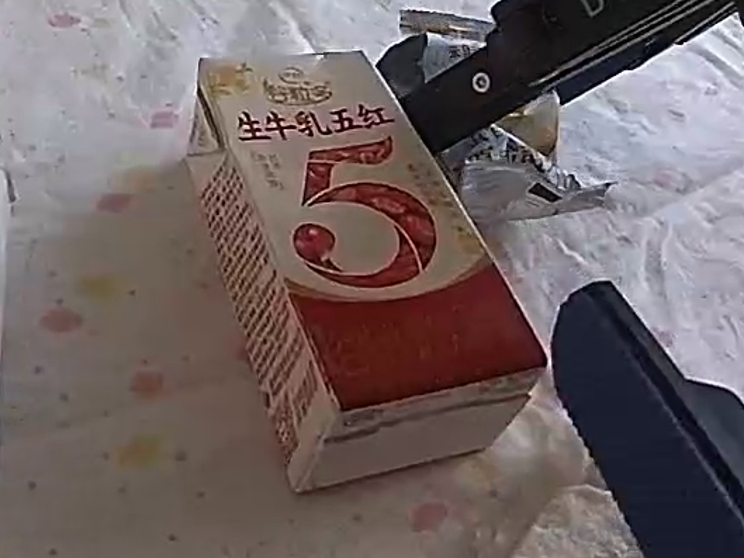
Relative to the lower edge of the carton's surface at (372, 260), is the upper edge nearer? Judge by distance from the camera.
no
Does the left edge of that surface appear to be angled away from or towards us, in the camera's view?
towards
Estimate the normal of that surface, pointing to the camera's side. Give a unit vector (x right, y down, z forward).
[0.25, -0.66, -0.71]
